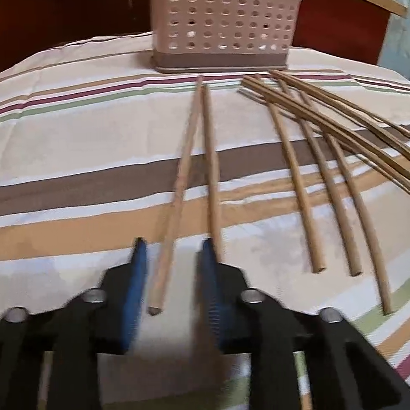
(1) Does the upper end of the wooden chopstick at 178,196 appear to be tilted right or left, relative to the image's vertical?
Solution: Right.
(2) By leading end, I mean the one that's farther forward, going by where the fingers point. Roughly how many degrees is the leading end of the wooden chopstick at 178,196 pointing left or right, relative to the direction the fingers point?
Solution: 11 deg right.
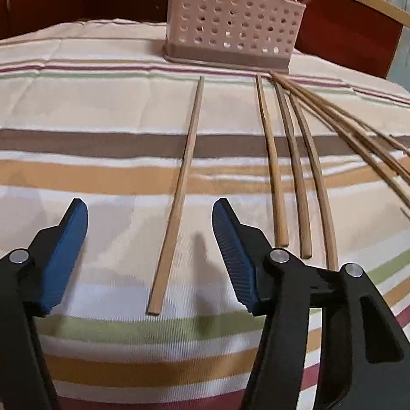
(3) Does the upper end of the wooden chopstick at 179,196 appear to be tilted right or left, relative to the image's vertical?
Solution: Right.
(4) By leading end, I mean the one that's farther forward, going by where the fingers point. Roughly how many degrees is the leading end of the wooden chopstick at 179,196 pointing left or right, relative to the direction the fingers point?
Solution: 15 deg right.
